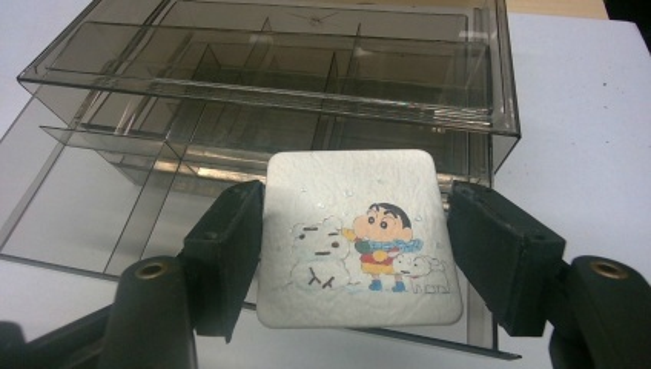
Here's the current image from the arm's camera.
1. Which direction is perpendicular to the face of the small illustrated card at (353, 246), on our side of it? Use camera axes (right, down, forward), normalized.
[-0.02, -0.44, -0.90]
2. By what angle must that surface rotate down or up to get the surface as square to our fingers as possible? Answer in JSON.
{"turn": "down", "degrees": 44}
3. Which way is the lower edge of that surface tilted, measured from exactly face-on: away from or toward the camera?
toward
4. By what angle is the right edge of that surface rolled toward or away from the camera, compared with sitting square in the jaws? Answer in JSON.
{"direction": "toward", "degrees": 2}
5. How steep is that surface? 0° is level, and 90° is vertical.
5°
